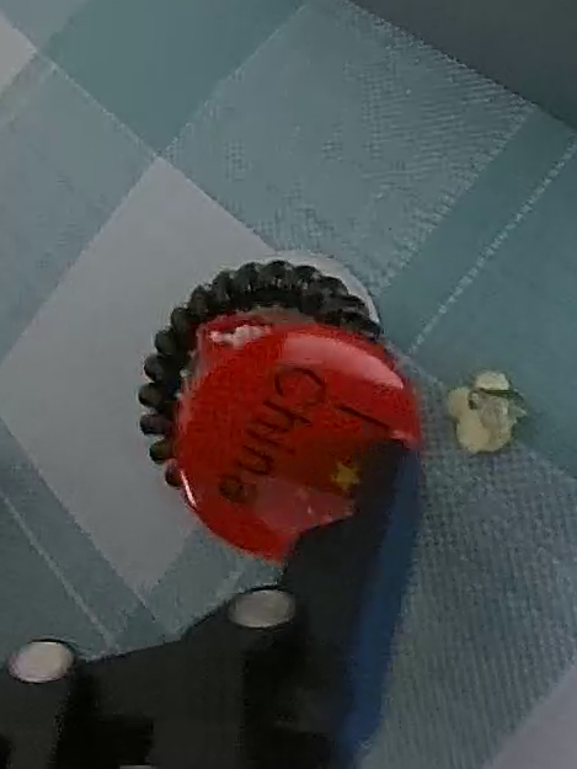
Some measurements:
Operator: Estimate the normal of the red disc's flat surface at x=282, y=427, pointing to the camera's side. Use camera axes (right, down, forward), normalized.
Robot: [-0.02, 0.33, -0.94]
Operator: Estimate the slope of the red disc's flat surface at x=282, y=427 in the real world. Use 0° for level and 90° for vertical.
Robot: 40°
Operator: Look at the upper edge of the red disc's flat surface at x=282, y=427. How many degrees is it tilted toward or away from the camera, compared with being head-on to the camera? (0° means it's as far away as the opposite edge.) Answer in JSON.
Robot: {"direction": "toward", "degrees": 23}
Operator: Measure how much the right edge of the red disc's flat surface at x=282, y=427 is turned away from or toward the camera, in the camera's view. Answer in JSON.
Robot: {"direction": "toward", "degrees": 1}
